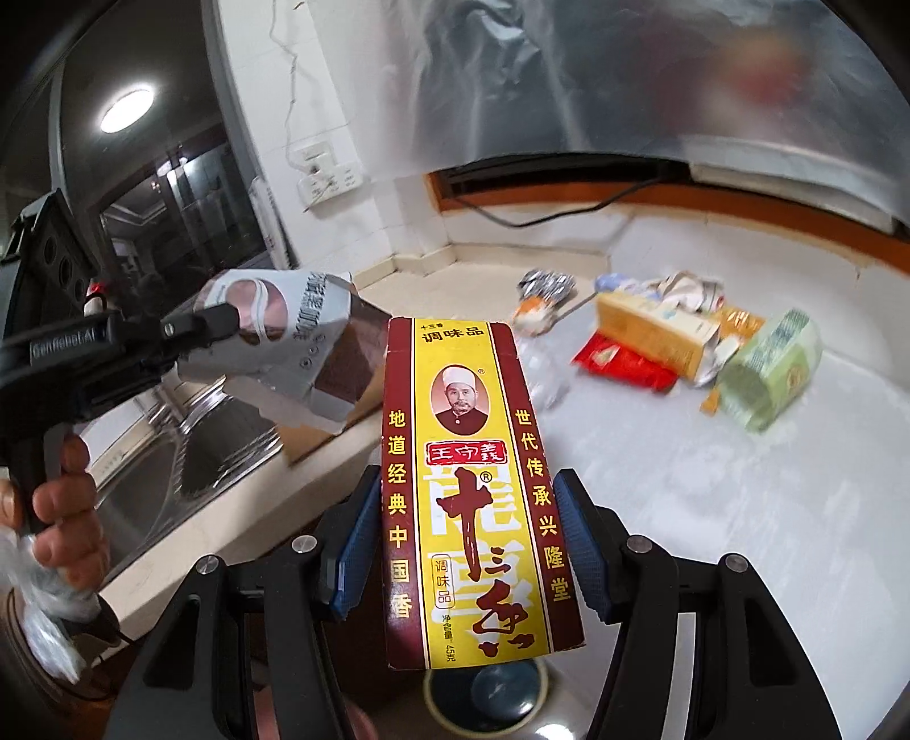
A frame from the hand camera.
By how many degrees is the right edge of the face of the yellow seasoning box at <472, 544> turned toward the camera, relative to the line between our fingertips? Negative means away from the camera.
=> -5
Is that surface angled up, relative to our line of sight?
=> Yes
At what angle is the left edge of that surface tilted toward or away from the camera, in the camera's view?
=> 6 deg toward
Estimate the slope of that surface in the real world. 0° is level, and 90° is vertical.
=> 26 deg
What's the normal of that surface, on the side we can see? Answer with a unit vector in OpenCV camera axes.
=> x=0.06, y=-0.65, z=-0.75
